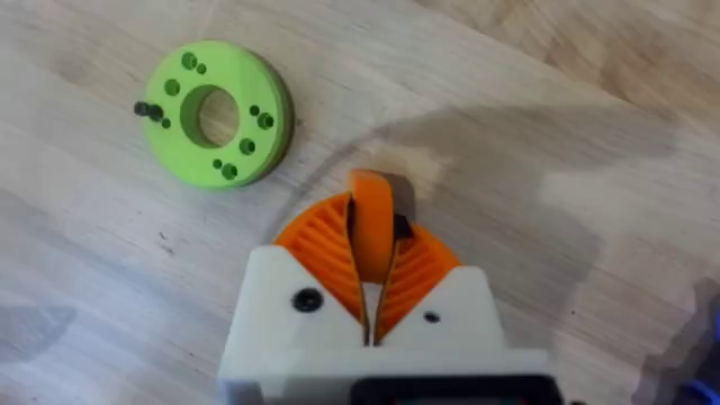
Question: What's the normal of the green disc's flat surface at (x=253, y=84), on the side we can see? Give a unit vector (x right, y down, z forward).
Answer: x=-0.14, y=0.15, z=-0.98

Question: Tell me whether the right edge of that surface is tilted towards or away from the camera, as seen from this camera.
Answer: towards

